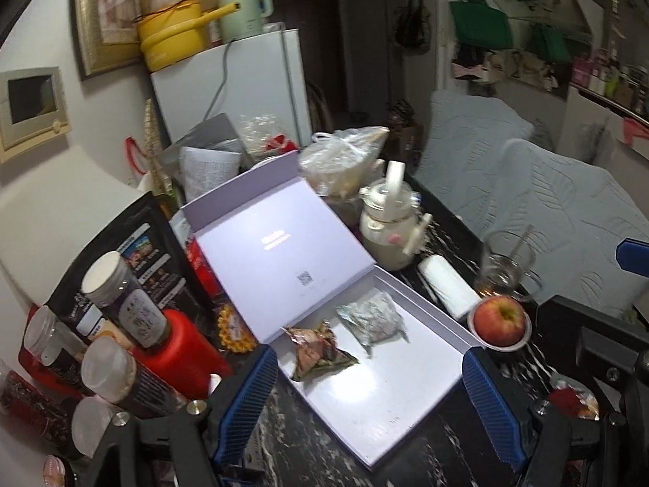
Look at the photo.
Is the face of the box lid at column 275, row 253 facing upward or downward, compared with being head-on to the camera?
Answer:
up
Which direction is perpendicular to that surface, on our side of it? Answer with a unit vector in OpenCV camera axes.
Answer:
x=0.11, y=-0.47, z=-0.88
